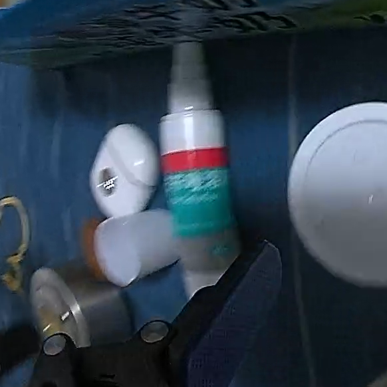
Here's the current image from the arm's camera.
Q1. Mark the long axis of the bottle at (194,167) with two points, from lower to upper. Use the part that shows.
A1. (217,290) and (186,42)

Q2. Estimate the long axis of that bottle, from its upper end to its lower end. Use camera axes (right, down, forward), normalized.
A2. (0.14, 0.99, 0.01)

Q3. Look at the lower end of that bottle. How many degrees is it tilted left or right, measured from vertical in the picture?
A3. right by 7°

